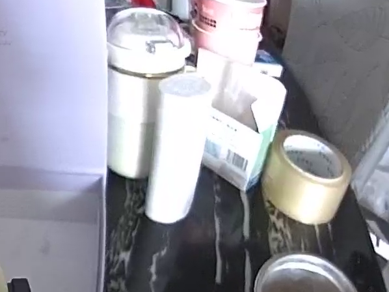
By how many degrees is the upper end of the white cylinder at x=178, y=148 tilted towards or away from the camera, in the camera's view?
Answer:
33 degrees towards the camera
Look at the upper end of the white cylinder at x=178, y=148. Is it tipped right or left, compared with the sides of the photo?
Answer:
right
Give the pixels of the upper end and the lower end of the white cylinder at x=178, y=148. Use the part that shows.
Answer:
x=187, y=72 and x=164, y=223
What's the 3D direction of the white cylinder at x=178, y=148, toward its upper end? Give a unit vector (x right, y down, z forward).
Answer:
[0.17, -0.84, -0.52]
